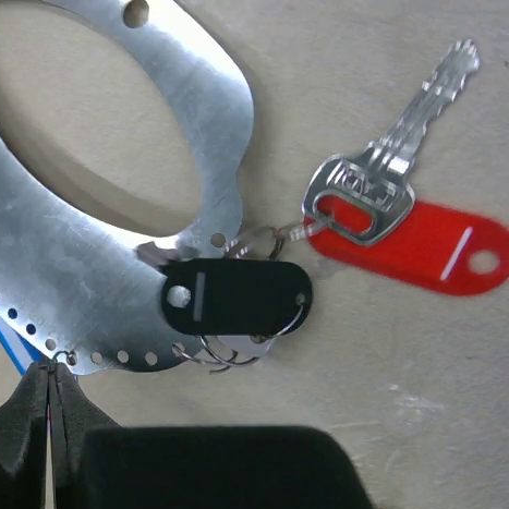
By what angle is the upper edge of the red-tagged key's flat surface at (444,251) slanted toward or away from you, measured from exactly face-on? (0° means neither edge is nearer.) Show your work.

Normal (right, down, forward): (-0.10, 0.22, -0.97)
Result: Toward by 13°

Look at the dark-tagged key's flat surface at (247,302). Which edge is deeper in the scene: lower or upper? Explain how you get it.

Normal (right, down, forward): (0.17, 0.13, -0.98)
Result: Lower

